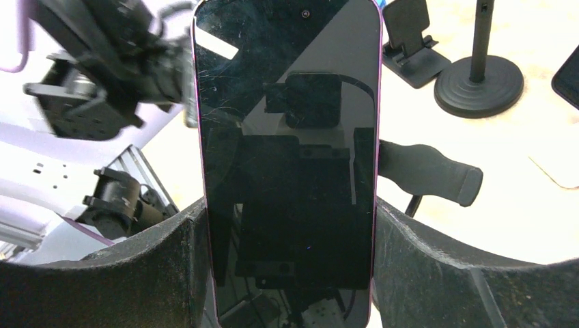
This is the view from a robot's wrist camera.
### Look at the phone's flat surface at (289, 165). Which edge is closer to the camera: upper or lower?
Upper.

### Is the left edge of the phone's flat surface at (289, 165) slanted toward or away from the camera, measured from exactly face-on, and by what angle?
3° away.

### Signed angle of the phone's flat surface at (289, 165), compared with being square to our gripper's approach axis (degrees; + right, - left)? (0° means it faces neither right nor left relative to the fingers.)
-2

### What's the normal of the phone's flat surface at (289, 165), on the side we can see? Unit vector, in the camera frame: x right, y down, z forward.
x=-0.05, y=0.18, z=-0.98

